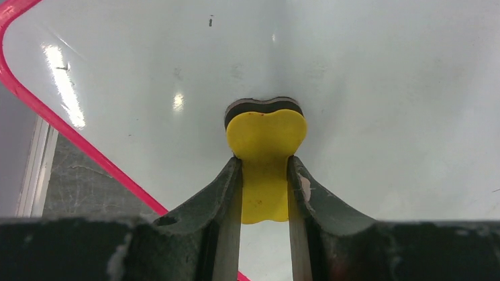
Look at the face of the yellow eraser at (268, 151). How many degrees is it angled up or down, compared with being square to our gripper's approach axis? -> 37 deg up
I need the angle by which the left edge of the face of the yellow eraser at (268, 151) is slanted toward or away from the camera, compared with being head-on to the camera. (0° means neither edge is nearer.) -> 6 deg toward
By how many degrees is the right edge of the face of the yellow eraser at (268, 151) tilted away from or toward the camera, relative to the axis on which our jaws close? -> 6 deg away
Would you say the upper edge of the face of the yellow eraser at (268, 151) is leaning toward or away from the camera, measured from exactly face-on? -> toward
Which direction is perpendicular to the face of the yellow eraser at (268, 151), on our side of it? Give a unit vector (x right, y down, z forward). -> [0.04, 0.27, -0.96]
